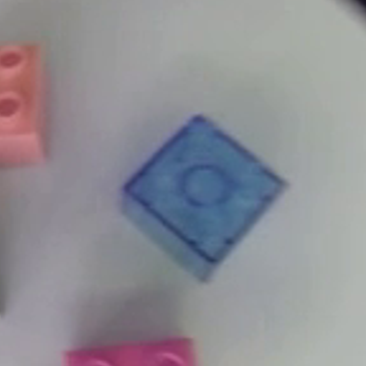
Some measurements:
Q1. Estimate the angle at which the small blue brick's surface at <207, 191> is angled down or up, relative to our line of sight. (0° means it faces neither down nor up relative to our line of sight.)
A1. up by 22°

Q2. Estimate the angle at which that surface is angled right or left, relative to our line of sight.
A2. right by 7°

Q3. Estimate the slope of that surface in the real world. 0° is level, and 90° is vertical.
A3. 1°

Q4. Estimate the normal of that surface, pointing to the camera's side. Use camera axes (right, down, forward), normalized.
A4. x=0.07, y=-0.39, z=-0.92

